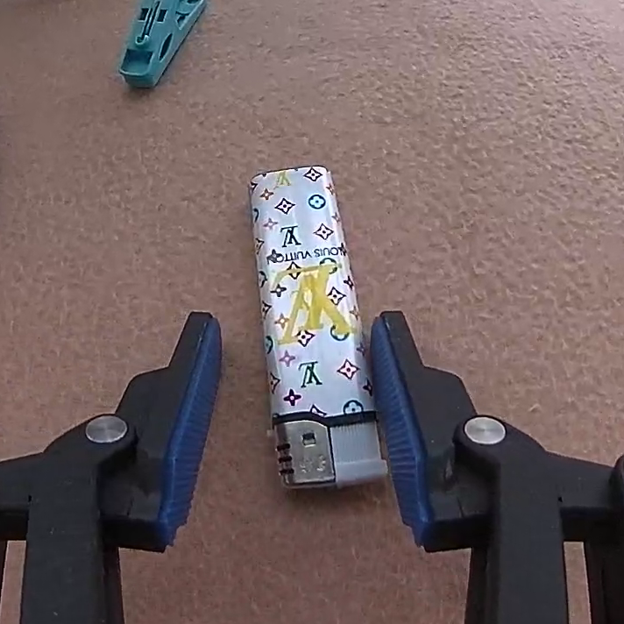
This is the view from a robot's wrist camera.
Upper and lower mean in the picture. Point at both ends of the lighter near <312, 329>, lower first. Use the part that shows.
<336, 488> and <288, 168>

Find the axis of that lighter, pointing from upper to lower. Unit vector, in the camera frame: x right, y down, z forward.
x=0.14, y=0.92, z=-0.38

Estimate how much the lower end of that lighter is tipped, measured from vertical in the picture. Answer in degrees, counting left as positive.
-9

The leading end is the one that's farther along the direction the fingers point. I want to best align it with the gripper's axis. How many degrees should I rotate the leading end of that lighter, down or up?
Turn it 39 degrees down.

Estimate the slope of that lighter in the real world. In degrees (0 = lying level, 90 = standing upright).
0 degrees.

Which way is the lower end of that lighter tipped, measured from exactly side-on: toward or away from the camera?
Toward.

